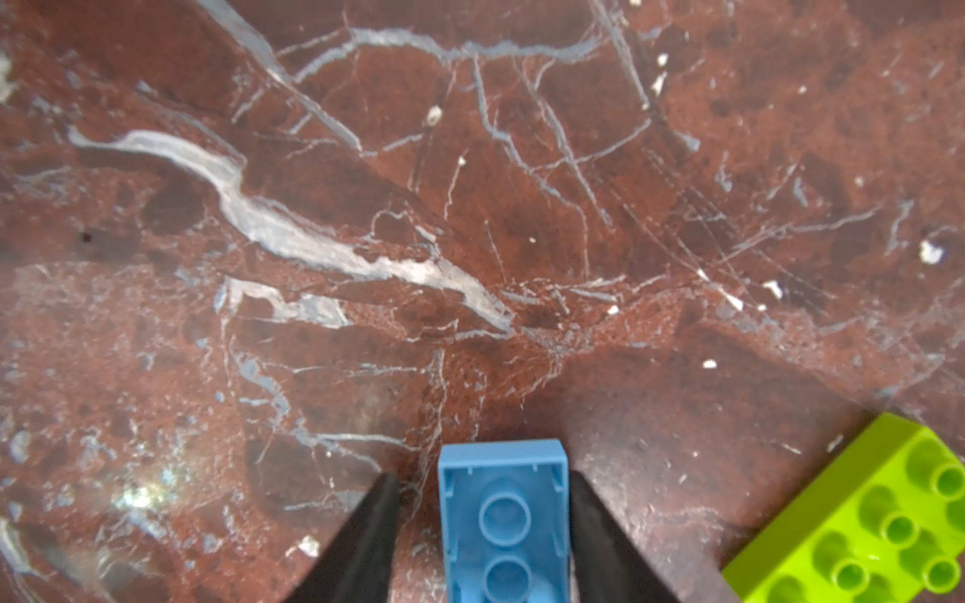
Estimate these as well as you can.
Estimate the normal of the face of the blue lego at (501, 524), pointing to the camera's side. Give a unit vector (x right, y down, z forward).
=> (0.00, 0.07, -1.00)
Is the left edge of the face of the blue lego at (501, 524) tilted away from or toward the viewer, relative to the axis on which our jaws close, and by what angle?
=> 1 degree away from the viewer.
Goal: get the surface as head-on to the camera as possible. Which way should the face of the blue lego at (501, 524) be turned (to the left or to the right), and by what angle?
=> Turn it 3 degrees to the left.
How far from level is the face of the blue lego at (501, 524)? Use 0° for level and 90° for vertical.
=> 1 degree.
